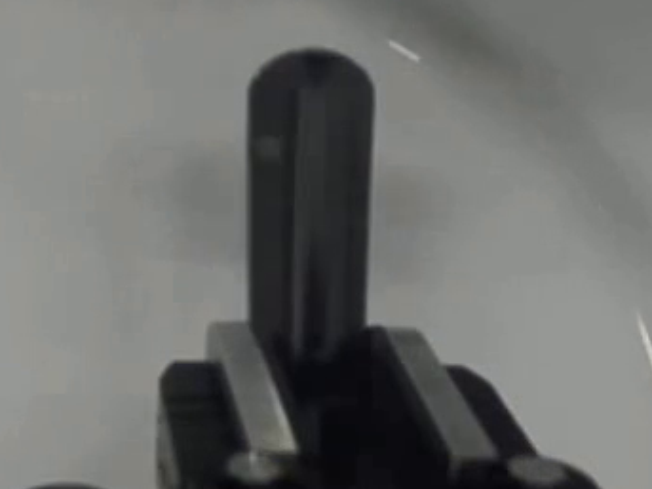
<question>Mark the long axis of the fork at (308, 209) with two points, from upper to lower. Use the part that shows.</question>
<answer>(314, 48) and (301, 368)</answer>
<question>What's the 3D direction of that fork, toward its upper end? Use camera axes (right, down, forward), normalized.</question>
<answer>[0.04, -0.99, -0.13]</answer>
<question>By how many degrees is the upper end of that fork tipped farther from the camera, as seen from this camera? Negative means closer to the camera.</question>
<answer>-6</answer>
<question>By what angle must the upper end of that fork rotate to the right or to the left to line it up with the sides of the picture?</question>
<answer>turn it to the left by 2 deg</answer>
